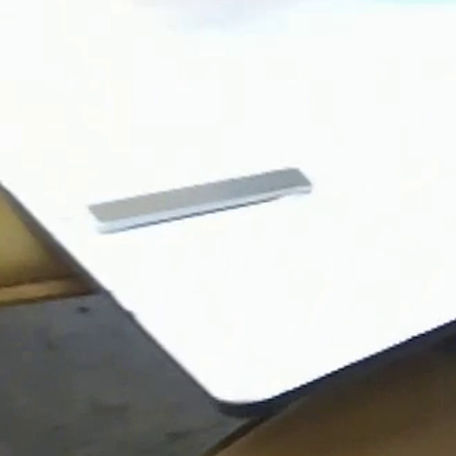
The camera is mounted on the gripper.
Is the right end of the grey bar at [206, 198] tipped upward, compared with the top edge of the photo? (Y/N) Y
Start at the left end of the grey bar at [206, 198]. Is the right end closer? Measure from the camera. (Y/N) N
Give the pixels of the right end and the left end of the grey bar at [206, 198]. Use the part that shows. [308, 178] and [94, 220]
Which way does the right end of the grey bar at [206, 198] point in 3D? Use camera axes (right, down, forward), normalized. (0.89, -0.29, 0.37)
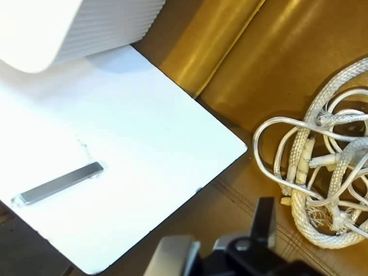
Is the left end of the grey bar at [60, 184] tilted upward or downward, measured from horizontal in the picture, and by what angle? 24° down.
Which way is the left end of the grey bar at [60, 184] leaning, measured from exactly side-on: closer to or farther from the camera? Closer.
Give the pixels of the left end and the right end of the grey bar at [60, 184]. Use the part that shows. [12, 205] and [102, 164]
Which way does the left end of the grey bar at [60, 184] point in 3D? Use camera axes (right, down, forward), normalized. (-0.71, 0.37, -0.60)
